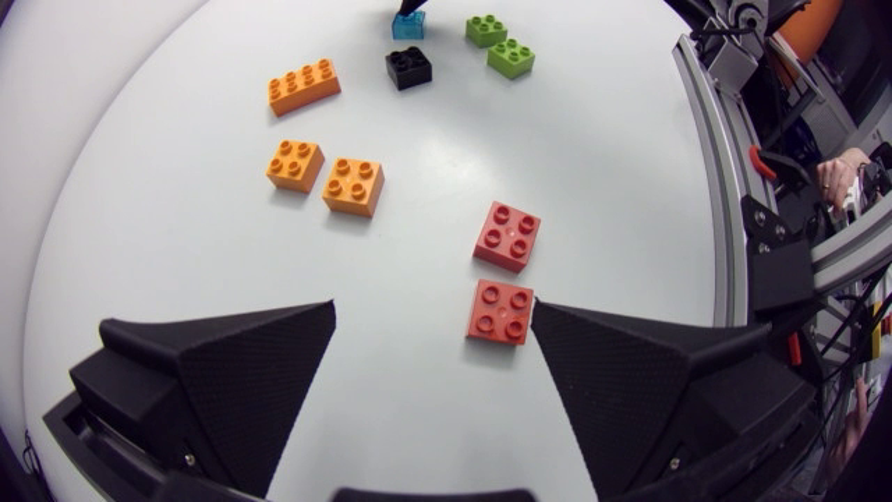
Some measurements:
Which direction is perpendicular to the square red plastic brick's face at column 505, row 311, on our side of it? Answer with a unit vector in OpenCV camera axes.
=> (0.08, -0.33, -0.94)
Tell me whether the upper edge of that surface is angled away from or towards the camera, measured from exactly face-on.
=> away from the camera
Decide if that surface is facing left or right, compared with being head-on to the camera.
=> right
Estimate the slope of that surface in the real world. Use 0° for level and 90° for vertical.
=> 3°
